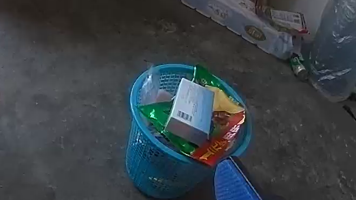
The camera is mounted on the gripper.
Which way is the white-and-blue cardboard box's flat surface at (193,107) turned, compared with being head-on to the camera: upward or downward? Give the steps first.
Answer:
Normal (right, down, forward): (0.38, -0.72, -0.58)
Result: upward
